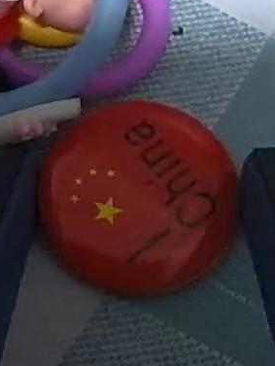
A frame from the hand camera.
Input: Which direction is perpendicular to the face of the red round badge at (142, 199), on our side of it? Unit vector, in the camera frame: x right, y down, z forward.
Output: (0.09, -0.28, -0.96)
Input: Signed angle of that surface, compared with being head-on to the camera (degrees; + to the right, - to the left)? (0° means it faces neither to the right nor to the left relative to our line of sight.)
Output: 6
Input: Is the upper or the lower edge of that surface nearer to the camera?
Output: The lower edge
